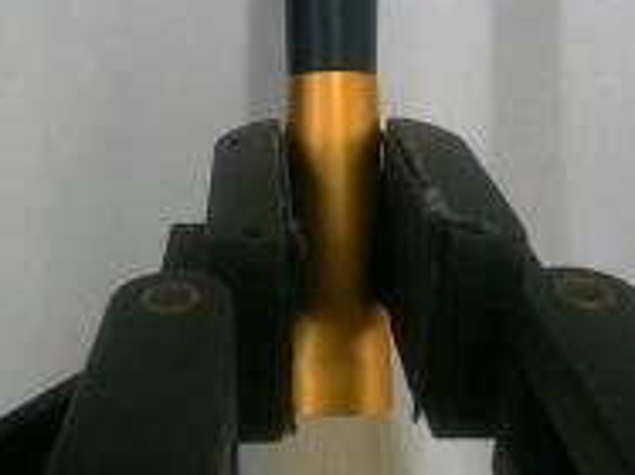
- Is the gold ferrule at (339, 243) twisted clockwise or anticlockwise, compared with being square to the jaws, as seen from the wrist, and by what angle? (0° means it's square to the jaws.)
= anticlockwise by 2°
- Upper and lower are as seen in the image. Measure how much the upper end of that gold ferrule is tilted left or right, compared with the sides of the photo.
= left by 2°
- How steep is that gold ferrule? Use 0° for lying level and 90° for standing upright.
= 1°
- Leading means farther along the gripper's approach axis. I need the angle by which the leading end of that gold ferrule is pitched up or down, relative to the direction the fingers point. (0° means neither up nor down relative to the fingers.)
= up by 70°
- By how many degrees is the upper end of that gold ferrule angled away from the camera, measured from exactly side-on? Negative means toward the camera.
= -1
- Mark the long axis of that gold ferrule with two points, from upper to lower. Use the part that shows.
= (334, 74) and (345, 415)
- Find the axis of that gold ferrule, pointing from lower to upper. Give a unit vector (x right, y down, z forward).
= x=-0.03, y=-1.00, z=0.00
